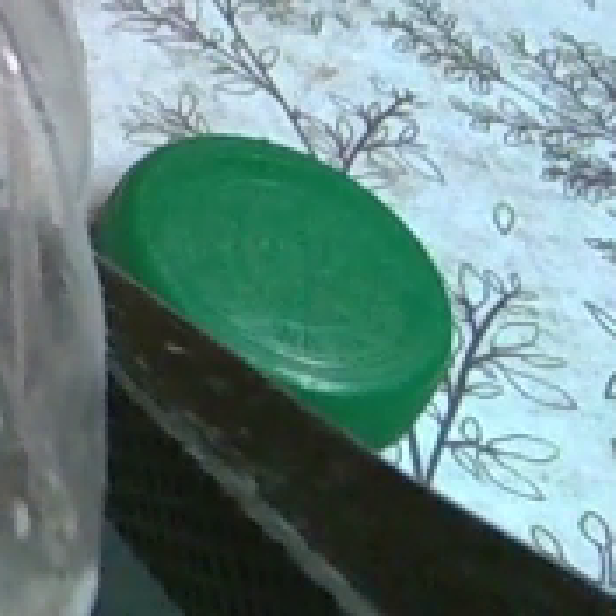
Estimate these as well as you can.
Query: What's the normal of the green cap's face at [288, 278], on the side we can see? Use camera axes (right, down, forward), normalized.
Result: (0.36, -0.54, -0.76)
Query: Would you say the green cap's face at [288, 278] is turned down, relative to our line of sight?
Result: No
